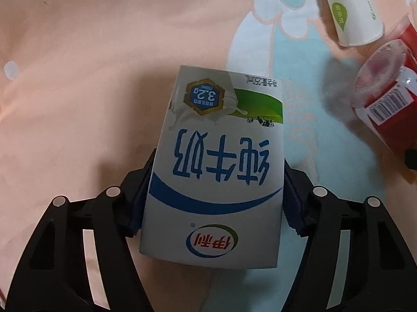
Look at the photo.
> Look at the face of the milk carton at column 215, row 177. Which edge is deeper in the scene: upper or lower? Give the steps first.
Normal (right, down, forward): [0.01, -0.30, -0.95]
Result: The upper edge
